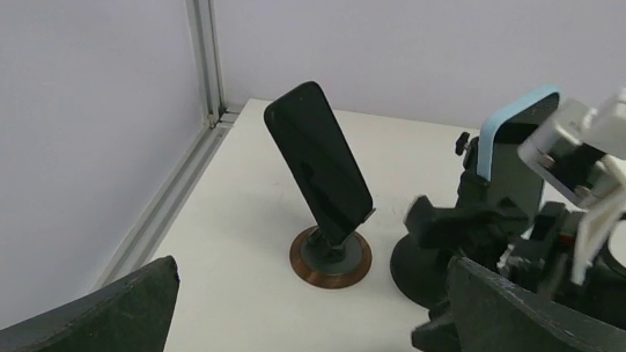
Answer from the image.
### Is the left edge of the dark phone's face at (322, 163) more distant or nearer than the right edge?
nearer

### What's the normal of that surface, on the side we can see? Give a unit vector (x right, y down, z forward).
(0.65, -0.06, -0.76)

